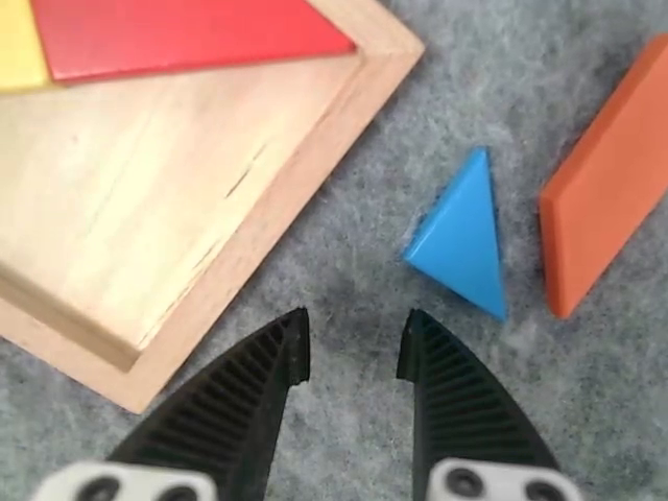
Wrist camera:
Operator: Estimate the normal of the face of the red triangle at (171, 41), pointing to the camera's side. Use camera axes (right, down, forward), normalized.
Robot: [0.06, 0.28, -0.96]
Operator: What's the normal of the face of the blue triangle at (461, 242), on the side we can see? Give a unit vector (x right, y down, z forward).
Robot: [0.03, 0.28, -0.96]
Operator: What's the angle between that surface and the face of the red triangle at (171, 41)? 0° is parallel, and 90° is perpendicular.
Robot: 1 degree
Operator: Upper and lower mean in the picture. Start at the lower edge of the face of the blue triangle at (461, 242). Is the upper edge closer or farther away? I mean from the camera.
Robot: closer
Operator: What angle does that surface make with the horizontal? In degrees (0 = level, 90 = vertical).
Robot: 2 degrees
